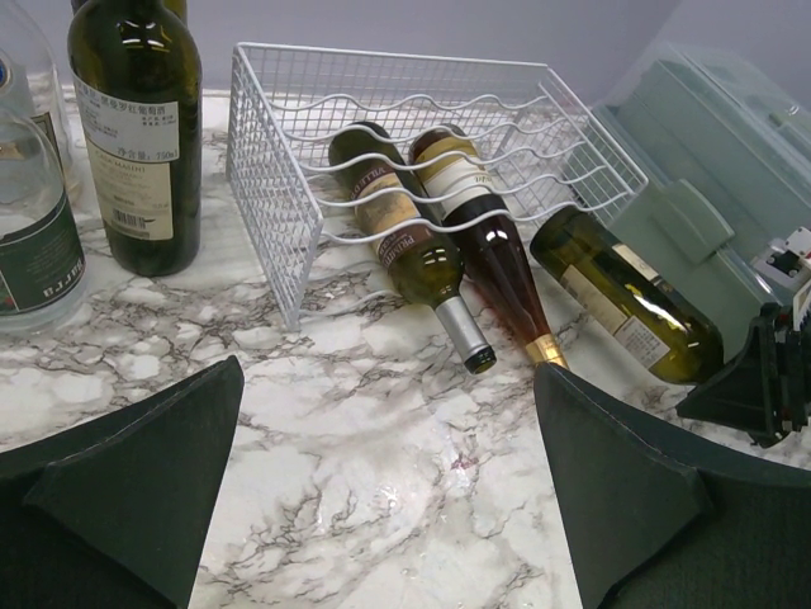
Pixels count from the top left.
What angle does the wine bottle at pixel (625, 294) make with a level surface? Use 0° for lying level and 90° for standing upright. 5°
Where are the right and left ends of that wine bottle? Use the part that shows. (711, 375) and (547, 220)
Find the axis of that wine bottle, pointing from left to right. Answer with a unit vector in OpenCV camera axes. (0.59, 0.71, -0.38)
